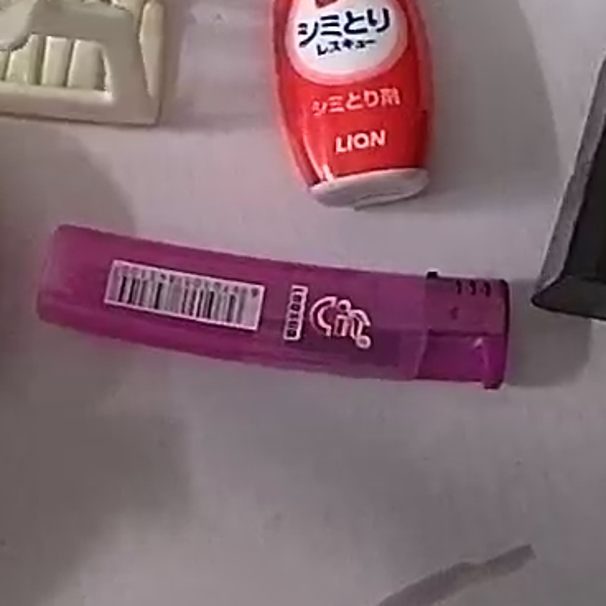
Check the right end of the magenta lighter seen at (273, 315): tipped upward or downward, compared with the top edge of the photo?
Downward
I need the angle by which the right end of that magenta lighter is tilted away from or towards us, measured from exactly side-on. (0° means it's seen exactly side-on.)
4 degrees towards us
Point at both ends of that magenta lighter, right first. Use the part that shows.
(509, 338) and (41, 269)
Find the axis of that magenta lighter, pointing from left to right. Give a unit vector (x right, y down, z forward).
x=0.99, y=0.15, z=-0.05
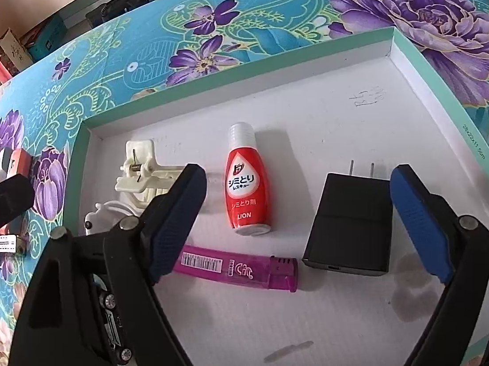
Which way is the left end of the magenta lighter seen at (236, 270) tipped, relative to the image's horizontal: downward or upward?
Upward
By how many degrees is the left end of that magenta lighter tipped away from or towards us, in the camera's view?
20 degrees away from us
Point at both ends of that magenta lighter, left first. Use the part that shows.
(175, 258) and (298, 275)
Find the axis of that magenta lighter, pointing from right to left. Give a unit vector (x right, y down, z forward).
x=-0.95, y=-0.04, z=0.31
